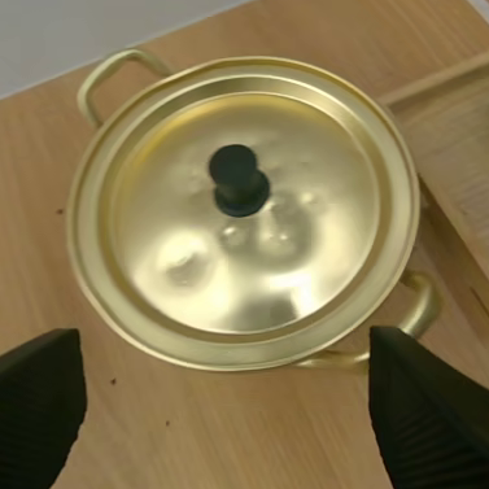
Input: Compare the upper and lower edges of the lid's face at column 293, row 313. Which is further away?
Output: Upper.
